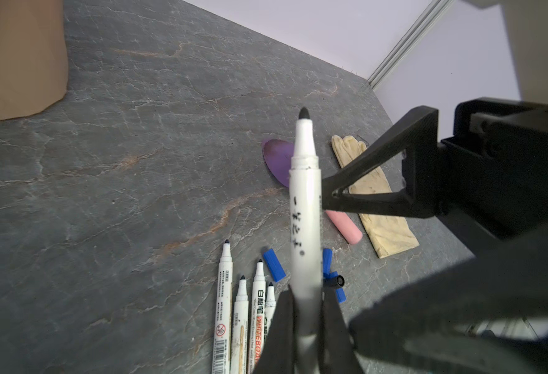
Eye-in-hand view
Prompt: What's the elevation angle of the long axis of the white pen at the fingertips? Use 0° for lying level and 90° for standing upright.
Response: 28°

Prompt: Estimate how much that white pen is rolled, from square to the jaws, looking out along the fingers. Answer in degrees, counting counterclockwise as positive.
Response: 1

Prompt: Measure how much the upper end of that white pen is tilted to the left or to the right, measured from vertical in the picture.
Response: left by 1°

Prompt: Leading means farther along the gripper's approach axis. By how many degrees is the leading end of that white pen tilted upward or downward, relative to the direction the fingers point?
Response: up by 62°

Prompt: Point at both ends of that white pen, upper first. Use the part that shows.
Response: 304,107 and 308,373

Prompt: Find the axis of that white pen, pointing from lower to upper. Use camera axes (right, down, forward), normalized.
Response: [-0.01, -1.00, 0.02]

